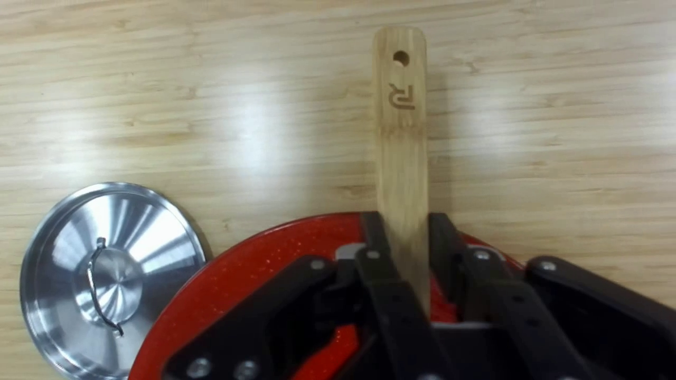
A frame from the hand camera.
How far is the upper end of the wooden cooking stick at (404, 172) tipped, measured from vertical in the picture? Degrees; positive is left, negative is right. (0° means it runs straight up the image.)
4
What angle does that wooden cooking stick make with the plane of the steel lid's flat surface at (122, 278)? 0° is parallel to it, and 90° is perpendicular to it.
5°.
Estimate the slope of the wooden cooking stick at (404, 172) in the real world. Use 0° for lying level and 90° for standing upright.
3°.
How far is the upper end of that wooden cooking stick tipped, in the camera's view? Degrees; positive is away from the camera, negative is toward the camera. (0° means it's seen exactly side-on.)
2
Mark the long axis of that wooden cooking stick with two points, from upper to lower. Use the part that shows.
(393, 26) and (414, 314)
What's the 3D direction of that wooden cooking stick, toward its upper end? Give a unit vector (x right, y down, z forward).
[-0.07, -1.00, 0.00]
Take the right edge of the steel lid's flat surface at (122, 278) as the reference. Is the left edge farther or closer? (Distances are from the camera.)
Farther.
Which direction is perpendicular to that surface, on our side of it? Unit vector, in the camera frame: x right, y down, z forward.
[-0.15, -0.08, -0.99]
